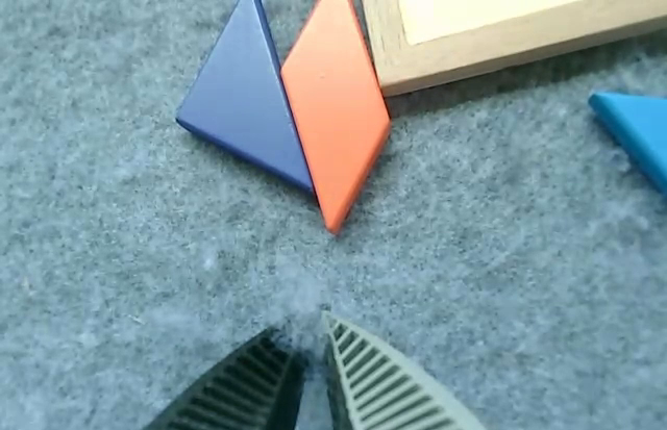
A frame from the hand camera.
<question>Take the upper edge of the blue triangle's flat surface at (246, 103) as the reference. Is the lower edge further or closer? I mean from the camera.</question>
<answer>Closer.</answer>
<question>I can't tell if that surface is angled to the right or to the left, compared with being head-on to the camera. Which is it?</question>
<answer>Left.</answer>
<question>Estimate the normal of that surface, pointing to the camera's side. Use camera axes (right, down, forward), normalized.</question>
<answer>[-0.15, -0.15, -0.98]</answer>
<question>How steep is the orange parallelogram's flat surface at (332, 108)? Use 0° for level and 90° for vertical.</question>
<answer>1 degree.</answer>
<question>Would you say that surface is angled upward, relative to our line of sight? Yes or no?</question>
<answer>Yes.</answer>
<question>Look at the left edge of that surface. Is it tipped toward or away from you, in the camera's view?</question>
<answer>Away.</answer>
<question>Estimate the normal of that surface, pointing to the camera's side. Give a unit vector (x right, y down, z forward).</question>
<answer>[-0.14, -0.13, -0.98]</answer>
